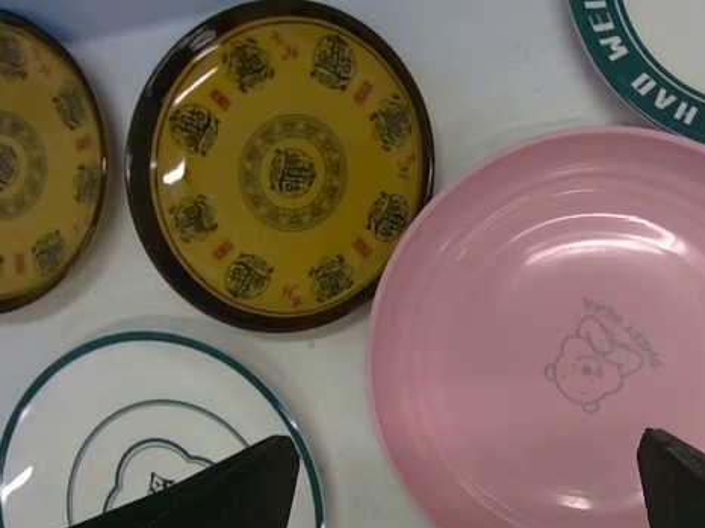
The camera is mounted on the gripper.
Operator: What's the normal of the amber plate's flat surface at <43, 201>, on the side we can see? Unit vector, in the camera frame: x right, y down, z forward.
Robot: x=-0.39, y=-0.10, z=-0.91
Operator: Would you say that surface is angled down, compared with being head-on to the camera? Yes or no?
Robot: No
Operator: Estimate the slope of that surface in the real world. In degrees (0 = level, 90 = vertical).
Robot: 3 degrees
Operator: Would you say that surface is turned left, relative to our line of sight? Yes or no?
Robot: Yes
